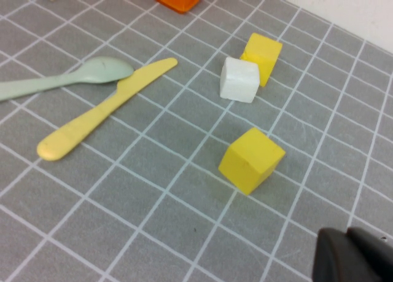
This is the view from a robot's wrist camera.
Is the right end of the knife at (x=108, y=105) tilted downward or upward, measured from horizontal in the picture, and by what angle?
upward by 39°
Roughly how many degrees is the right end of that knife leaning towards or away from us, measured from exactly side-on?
away from us by 38°
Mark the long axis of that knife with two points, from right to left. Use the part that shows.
(x=172, y=53) and (x=41, y=158)
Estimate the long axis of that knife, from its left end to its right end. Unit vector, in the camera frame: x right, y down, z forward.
x=0.48, y=-0.57, z=0.66
